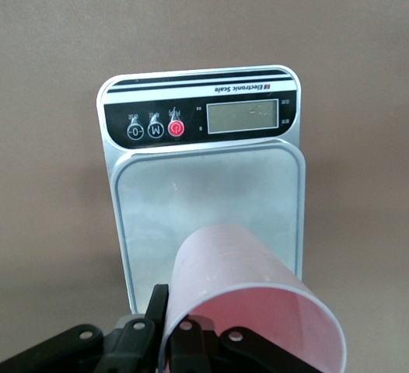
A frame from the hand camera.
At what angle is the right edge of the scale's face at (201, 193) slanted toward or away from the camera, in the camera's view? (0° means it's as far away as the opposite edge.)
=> 10° away.
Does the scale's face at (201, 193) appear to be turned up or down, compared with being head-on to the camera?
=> Down.
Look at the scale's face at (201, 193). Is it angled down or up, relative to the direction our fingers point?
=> Down.
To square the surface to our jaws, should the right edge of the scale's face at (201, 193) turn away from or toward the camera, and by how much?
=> Turn it 7° toward the camera.
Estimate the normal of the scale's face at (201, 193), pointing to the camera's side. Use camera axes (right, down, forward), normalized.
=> [0.17, 0.27, -0.95]
